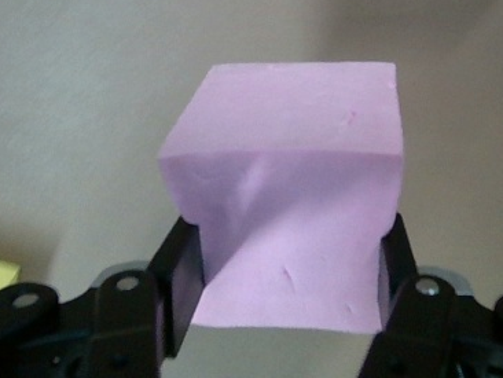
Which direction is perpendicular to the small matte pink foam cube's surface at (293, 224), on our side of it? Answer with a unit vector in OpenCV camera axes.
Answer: (-0.20, 0.62, -0.76)
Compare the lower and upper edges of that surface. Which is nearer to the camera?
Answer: the upper edge
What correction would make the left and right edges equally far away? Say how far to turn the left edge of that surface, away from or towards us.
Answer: turn it 10° towards us
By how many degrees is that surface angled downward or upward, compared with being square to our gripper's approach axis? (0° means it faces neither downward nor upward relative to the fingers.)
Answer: 20° downward
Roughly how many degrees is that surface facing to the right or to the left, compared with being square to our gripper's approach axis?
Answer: 5° to the left
